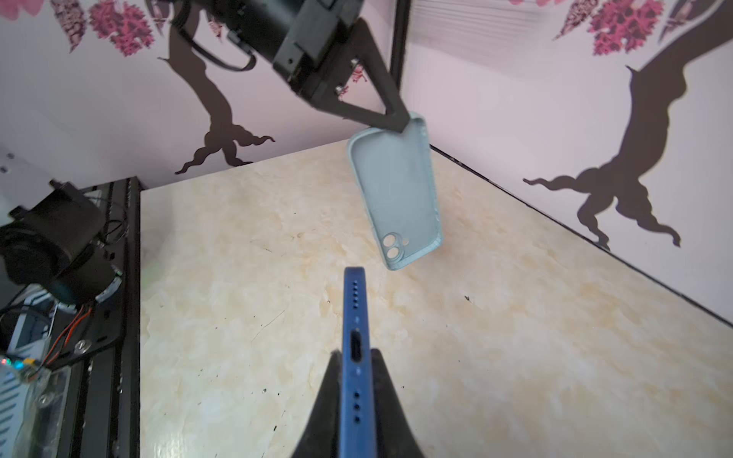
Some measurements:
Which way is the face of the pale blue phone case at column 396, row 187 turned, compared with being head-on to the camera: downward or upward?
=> down
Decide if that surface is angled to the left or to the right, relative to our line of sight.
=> right
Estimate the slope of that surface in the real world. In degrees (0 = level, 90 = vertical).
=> 78°
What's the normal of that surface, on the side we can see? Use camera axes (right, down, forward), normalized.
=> [0.28, 0.49, -0.83]
